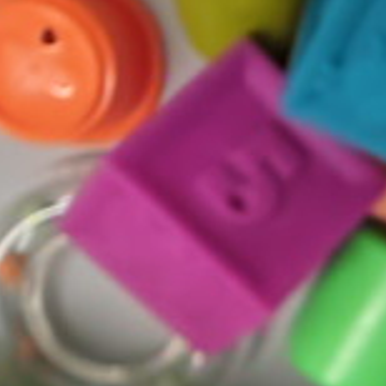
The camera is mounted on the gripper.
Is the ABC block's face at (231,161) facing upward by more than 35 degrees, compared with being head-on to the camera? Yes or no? no
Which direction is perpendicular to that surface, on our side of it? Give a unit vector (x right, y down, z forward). [0.25, -0.25, -0.93]
